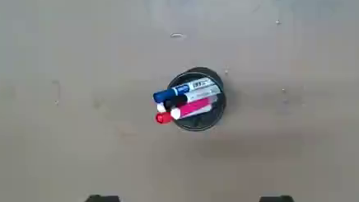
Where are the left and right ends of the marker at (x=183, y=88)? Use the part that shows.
(x=153, y=98) and (x=212, y=79)
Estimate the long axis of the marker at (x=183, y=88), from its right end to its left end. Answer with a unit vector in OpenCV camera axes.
(-0.73, 0.26, -0.64)
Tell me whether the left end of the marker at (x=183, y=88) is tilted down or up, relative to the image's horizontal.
down
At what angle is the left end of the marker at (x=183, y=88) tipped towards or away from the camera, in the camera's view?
41° towards
